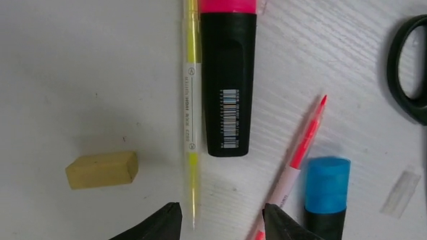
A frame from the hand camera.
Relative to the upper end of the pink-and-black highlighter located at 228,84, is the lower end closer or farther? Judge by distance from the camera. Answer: farther
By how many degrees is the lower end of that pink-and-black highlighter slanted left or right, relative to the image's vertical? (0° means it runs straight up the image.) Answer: 0°
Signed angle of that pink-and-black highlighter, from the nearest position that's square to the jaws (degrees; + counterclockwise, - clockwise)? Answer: -1
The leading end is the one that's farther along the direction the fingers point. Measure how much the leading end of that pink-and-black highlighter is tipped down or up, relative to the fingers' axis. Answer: up by 65°
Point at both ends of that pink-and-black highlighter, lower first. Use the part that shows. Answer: 228,156 and 228,0
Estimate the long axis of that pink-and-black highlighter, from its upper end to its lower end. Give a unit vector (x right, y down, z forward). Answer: [0.02, 0.97, 0.25]
